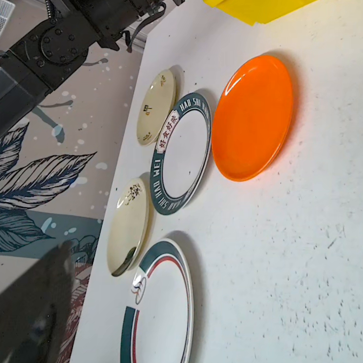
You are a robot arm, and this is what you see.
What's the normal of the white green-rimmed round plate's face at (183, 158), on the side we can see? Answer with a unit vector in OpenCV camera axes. x=-0.82, y=-0.21, z=-0.52
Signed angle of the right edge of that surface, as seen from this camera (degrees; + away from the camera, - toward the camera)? -58
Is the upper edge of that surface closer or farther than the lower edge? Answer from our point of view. farther
